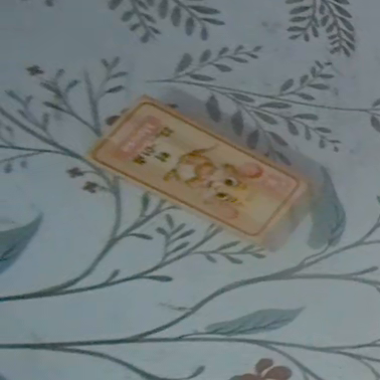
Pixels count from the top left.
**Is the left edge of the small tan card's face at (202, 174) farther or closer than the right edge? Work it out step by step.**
Normal (right, down, forward): x=-0.36, y=-0.30, z=-0.88
Result: farther

